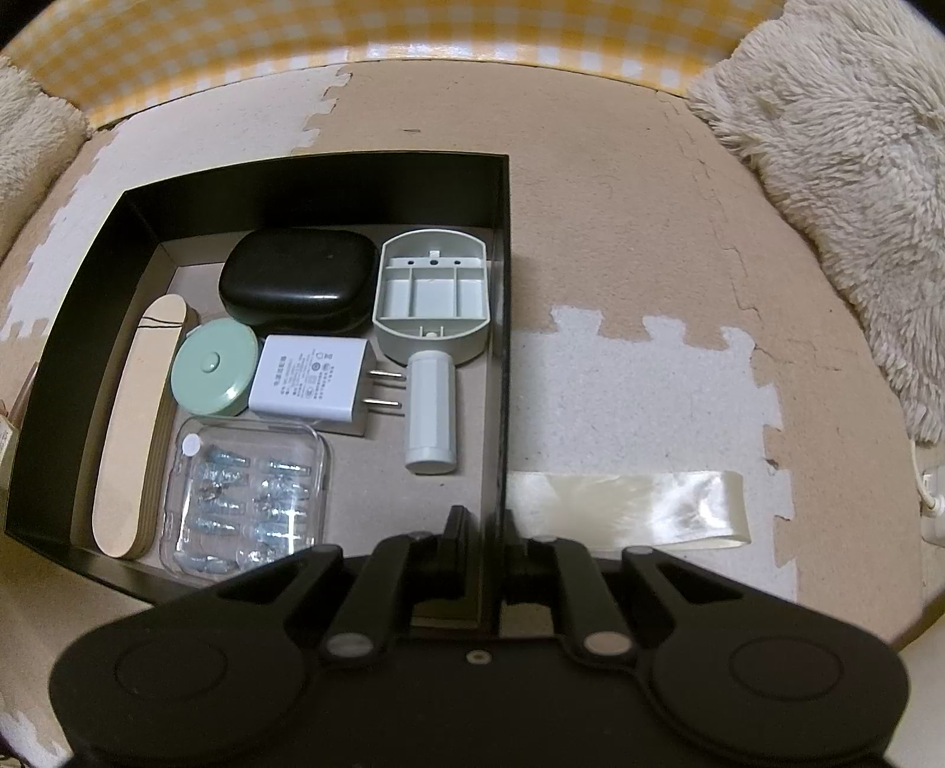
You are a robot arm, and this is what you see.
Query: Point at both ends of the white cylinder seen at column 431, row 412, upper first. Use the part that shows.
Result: column 434, row 349 and column 427, row 474
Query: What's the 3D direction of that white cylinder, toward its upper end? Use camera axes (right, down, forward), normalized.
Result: (0.02, -0.91, 0.42)
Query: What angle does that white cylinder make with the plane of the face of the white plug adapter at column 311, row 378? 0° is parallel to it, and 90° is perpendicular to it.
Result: 3 degrees.
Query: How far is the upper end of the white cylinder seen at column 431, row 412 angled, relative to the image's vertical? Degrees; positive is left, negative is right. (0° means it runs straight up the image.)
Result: -3
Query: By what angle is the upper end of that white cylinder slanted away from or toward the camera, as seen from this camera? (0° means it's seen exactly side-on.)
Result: Away by 22 degrees.
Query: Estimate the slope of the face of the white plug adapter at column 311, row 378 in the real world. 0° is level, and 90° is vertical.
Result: 2 degrees.
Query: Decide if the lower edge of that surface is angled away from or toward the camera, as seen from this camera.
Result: Toward.
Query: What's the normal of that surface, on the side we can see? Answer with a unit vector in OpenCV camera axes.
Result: (0.00, -0.38, -0.93)
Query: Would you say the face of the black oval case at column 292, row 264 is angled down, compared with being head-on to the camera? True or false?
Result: False.
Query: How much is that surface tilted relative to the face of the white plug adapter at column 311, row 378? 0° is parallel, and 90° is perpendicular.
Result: 3 degrees.
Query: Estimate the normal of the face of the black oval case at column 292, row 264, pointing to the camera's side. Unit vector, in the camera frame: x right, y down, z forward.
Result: (0.05, -0.37, -0.93)
